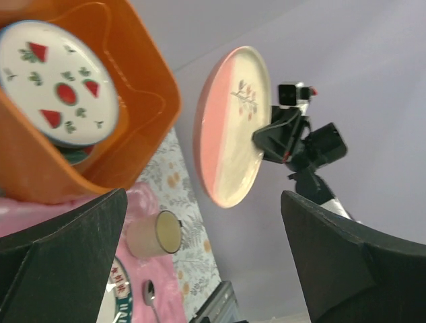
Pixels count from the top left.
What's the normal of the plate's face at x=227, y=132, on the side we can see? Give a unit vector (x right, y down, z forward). (0.86, 0.18, -0.48)
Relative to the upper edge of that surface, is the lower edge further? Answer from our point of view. Yep.
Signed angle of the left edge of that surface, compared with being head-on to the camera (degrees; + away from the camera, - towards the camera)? -63
